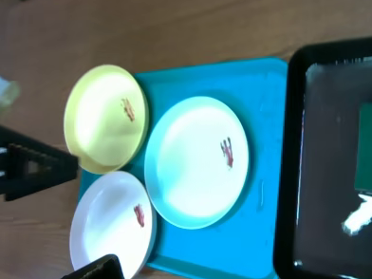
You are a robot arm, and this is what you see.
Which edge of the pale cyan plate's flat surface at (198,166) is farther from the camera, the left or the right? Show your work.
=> Normal (right, down, forward): x=-0.67, y=-0.16, z=-0.73
Result: The left edge
